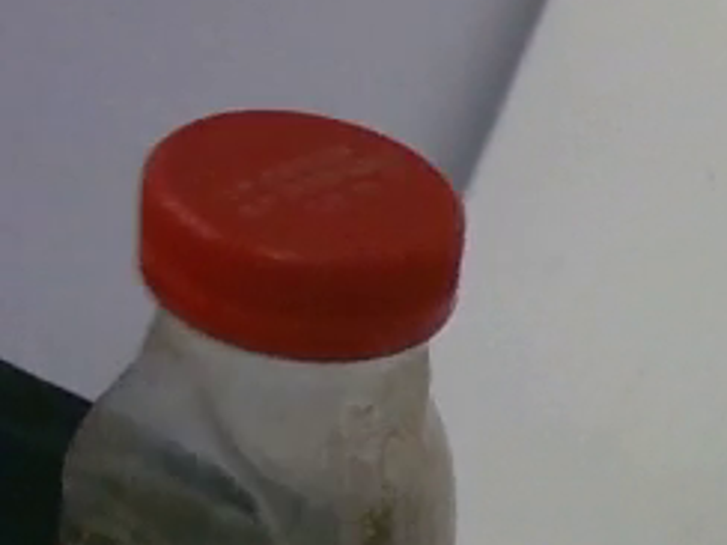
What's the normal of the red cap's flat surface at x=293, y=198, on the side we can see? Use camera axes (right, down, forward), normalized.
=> [0.05, -0.71, -0.71]
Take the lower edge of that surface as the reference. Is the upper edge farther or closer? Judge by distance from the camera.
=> Farther
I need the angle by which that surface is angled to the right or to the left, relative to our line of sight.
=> Right by 3°
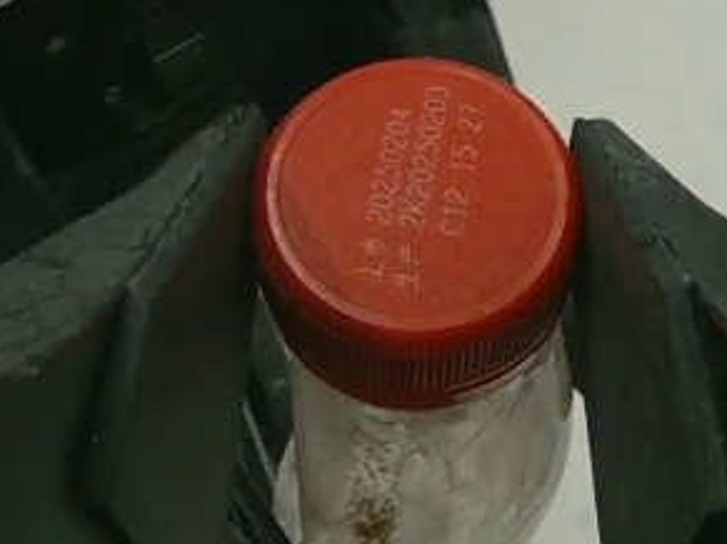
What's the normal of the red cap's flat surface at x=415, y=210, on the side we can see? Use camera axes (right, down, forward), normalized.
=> [-0.06, -0.43, -0.90]
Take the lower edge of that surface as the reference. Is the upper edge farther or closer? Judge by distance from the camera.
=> Farther
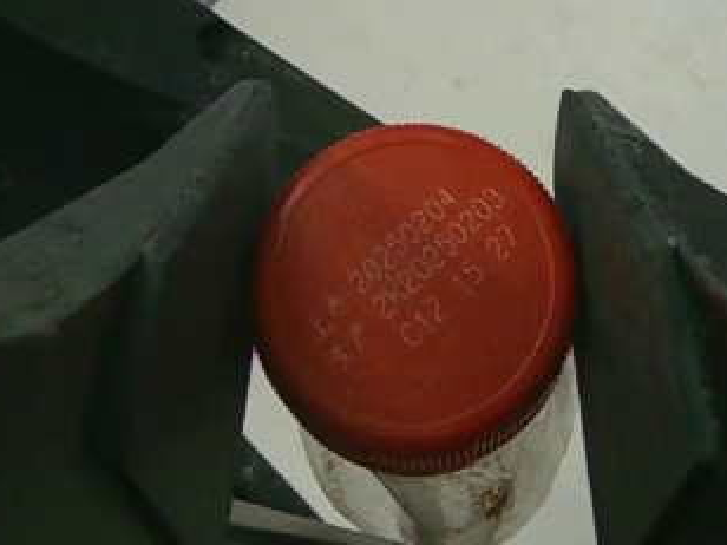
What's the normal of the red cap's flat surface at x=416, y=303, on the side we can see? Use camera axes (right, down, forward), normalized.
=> [-0.10, -0.25, -0.96]
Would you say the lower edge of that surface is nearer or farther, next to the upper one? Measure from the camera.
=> Nearer
